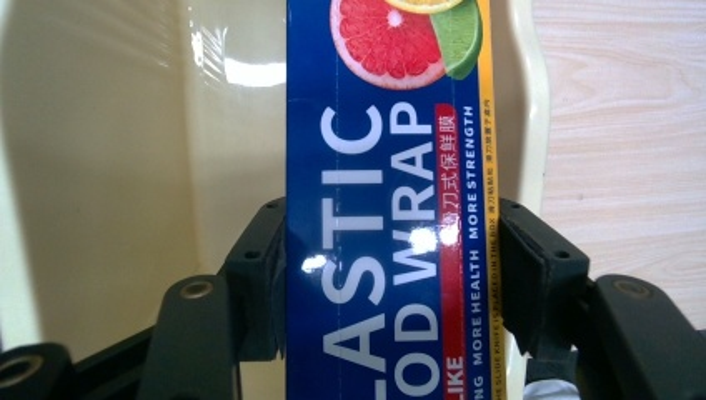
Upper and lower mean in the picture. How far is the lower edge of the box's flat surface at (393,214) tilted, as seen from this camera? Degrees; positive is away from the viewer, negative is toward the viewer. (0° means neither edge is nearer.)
-2
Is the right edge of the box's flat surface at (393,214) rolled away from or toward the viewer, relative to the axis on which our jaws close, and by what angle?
2° away from the viewer
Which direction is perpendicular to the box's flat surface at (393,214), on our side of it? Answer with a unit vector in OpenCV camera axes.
[0.04, -0.07, -1.00]
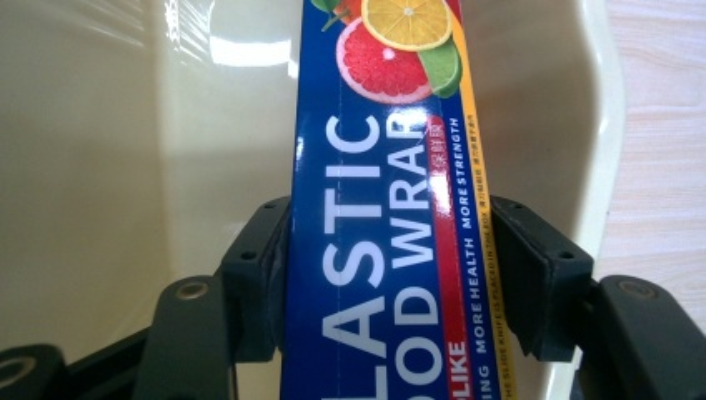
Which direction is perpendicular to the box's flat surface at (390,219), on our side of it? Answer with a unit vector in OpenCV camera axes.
[0.06, -0.26, -0.96]
